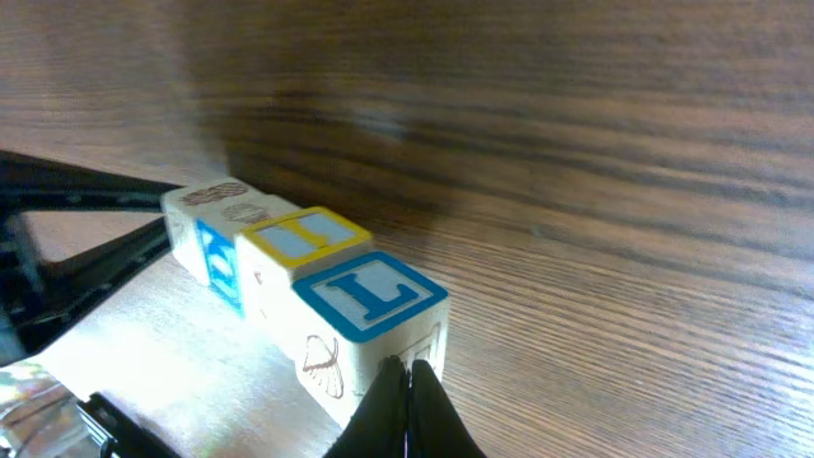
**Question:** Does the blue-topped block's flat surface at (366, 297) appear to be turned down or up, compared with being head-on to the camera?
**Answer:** Up.

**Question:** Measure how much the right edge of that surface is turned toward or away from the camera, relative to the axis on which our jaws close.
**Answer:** 3° away.

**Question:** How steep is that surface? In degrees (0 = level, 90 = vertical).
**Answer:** 88°.

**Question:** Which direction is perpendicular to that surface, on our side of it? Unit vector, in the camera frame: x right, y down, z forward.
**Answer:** x=0.05, y=-0.87, z=-0.49

